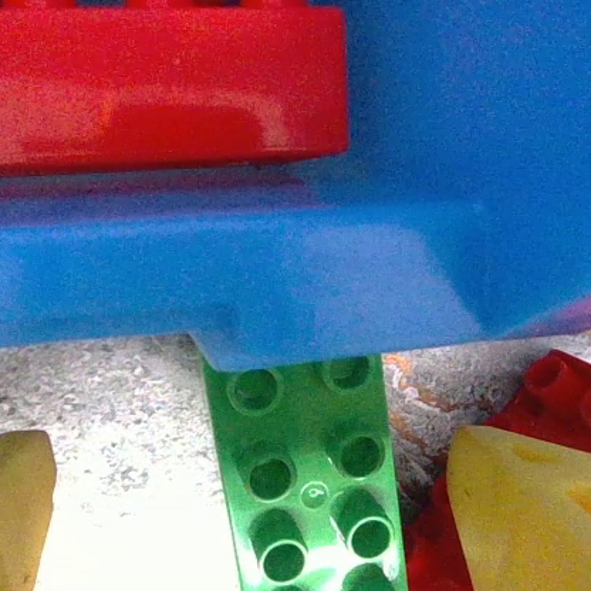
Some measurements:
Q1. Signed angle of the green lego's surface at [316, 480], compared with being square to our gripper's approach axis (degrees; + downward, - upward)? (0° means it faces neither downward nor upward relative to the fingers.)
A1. -18

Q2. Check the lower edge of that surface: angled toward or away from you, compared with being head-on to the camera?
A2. Away.

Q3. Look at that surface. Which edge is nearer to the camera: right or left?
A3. Left.

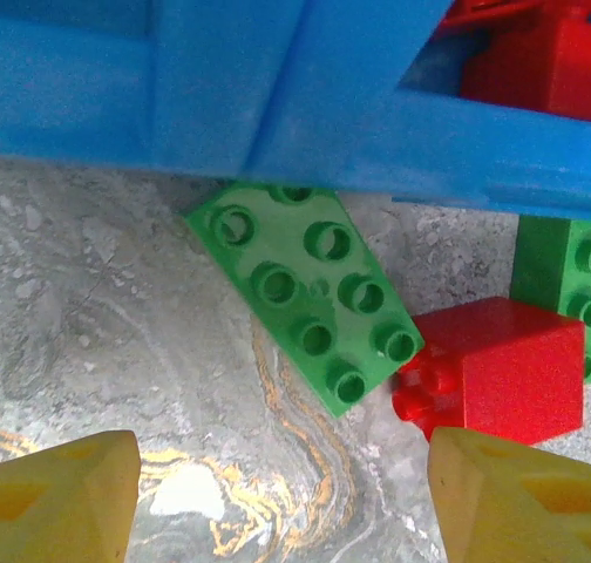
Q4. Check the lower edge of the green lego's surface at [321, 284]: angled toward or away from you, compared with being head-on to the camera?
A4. Away.

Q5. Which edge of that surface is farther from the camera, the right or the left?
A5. Right.

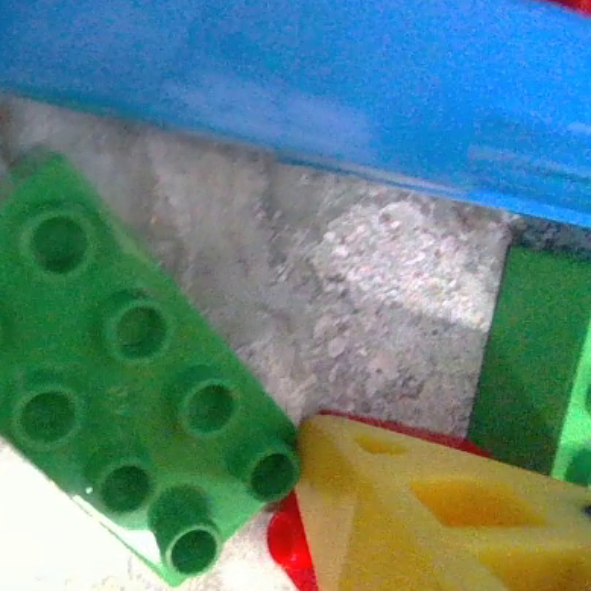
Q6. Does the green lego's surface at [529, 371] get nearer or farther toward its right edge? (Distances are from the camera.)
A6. Nearer.

